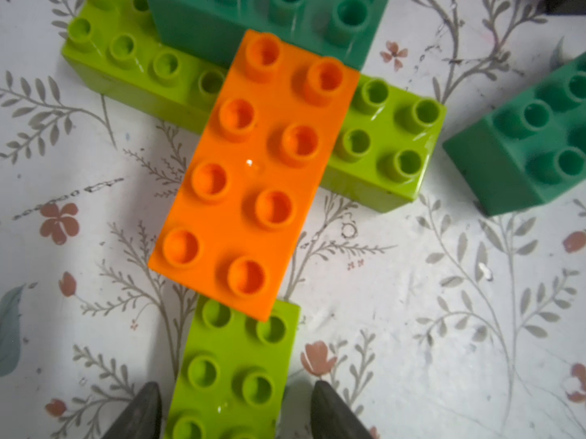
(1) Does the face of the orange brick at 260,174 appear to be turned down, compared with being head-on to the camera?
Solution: No
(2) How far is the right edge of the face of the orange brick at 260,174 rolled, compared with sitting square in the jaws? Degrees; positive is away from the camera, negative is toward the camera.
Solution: -2
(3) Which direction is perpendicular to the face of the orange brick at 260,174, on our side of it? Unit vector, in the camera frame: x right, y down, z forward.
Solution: (0.15, -0.21, -0.97)
